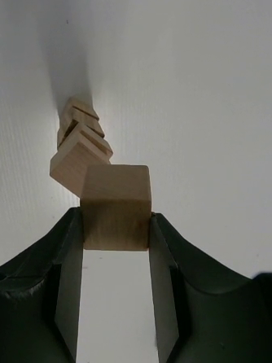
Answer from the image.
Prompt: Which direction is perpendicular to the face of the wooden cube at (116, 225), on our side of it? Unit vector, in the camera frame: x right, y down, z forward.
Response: [0.09, 0.44, -0.89]

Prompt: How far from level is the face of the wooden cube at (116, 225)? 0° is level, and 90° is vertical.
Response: 8°

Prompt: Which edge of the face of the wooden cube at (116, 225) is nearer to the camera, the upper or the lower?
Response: Upper

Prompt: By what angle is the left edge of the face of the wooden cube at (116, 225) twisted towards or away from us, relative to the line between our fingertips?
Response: 2° towards

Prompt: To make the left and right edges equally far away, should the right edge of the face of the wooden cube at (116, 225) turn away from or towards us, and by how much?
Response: Turn it 3° towards us

